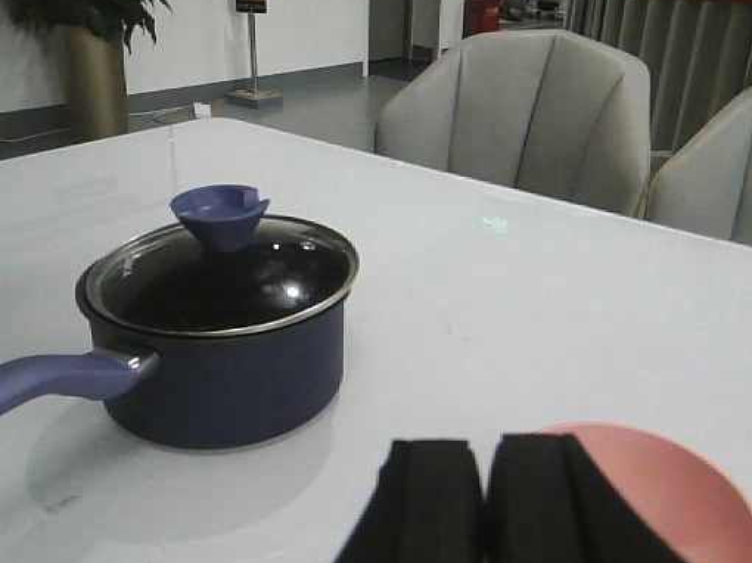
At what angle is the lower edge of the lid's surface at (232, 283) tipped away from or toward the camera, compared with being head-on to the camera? toward by 61 degrees
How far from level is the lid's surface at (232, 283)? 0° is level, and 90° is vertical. 4 degrees
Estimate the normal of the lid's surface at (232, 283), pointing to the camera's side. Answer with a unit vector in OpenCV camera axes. x=0.06, y=-0.87, z=-0.49
